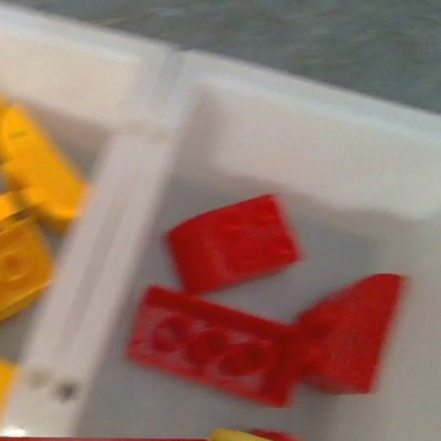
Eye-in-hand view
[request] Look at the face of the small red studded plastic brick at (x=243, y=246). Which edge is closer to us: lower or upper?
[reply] the lower edge
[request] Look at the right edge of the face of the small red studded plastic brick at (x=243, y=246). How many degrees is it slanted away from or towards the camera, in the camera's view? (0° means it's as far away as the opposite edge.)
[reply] 13° away from the camera
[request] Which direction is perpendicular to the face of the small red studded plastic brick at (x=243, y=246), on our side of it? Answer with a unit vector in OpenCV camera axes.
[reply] (0.18, -0.20, -0.96)
